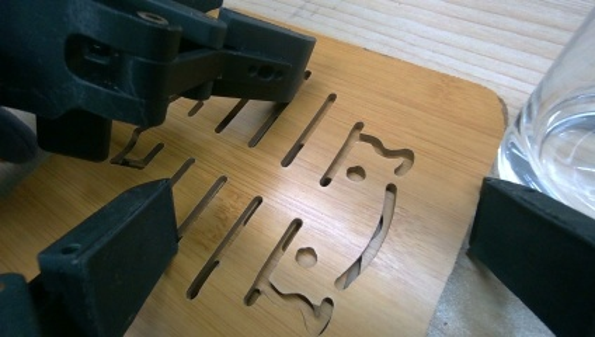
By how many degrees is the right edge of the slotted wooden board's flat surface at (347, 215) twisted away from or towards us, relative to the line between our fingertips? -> towards us by 8 degrees
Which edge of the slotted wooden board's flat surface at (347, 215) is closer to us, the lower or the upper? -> the lower edge
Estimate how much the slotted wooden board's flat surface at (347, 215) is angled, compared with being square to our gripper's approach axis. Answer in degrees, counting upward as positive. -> 44
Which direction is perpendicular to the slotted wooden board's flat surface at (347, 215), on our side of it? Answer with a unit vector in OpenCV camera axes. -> (-0.13, -0.44, -0.89)
